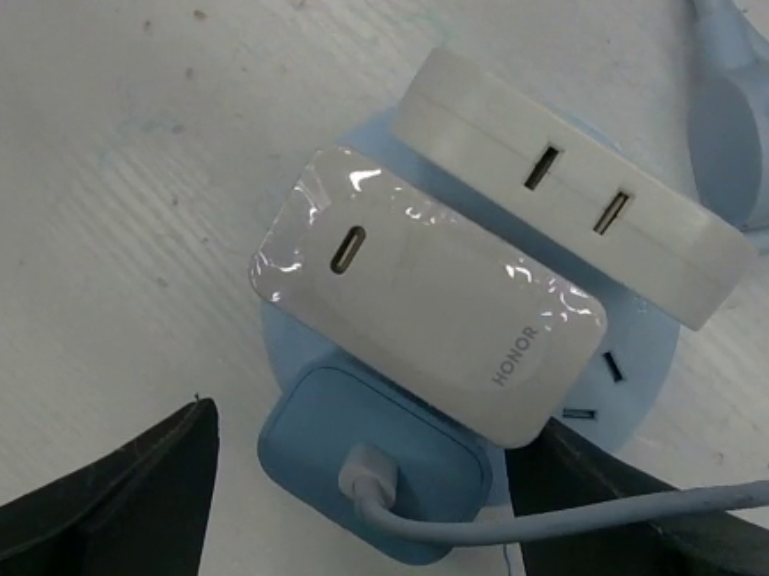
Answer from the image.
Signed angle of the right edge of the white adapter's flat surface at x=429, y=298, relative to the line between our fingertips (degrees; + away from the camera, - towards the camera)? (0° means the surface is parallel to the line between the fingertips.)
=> -5
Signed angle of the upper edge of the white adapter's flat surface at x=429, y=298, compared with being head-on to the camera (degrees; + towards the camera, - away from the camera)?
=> 5
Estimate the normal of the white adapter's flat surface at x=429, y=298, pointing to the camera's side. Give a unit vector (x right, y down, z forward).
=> [-0.07, 0.08, -0.99]
